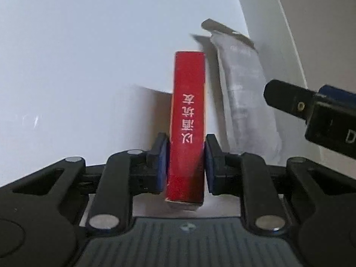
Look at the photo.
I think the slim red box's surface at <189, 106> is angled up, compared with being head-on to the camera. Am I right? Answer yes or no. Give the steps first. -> Normal (right, down, forward): x=-0.04, y=-0.26, z=-0.97
Result: Yes.
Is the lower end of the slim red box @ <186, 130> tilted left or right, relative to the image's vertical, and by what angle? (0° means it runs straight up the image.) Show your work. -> Ends: lower <185, 209>; upper <188, 51>
Result: 1° left.
